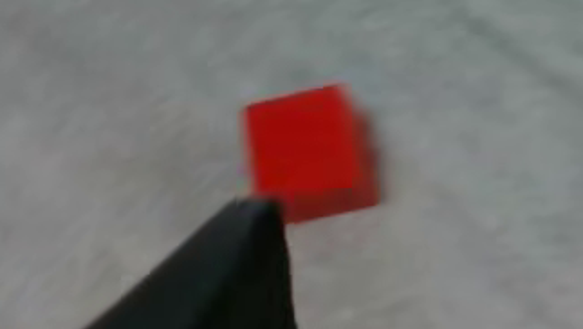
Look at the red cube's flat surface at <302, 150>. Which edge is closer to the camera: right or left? the right edge
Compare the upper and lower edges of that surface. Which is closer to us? the lower edge
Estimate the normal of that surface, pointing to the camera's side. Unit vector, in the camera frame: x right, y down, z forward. (-0.25, -0.28, -0.93)
